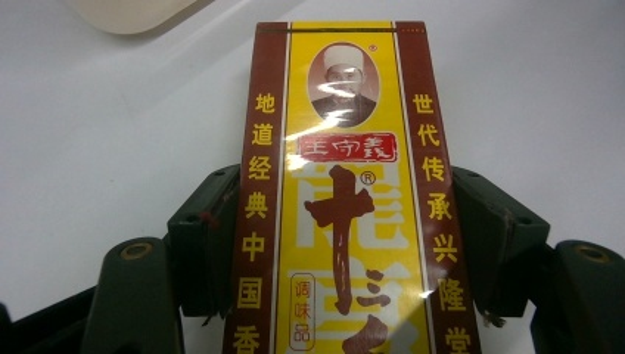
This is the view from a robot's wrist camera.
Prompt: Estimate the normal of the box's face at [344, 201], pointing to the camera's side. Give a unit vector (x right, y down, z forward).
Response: [-0.04, -0.40, -0.92]

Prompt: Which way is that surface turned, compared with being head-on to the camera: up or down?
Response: Up

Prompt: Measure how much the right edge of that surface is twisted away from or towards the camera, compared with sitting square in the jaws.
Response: Towards by 2°

